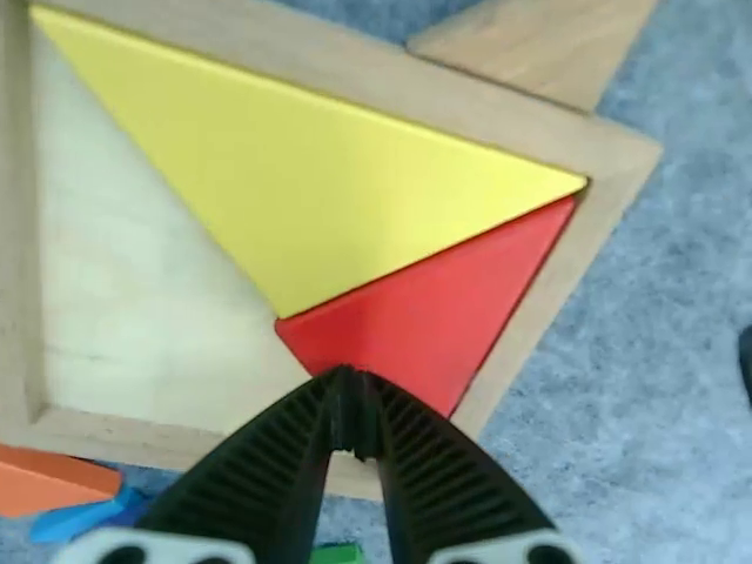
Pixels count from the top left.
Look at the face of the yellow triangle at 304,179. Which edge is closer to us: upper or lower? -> the upper edge
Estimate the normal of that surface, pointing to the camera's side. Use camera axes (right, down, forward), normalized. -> [0.02, 0.57, -0.82]
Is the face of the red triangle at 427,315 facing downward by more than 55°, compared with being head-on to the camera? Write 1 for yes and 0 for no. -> 0
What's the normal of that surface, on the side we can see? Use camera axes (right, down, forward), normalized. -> [0.02, 0.57, -0.82]
